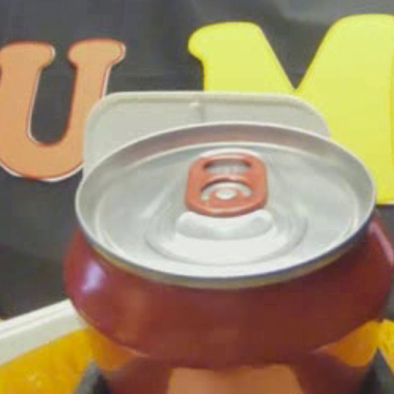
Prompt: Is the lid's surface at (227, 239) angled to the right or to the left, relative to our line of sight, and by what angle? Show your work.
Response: Normal (right, down, forward): [-0.07, -0.71, -0.70]
Result: 3 degrees left

